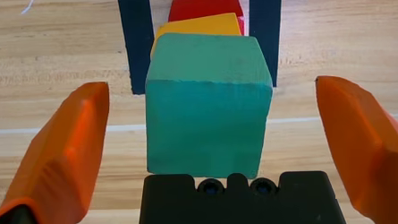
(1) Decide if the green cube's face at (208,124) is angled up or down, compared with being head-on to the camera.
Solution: down
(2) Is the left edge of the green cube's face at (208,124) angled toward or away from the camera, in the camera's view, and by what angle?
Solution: 2° toward
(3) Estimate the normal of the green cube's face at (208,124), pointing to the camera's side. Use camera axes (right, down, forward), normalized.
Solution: x=0.00, y=0.50, z=-0.87
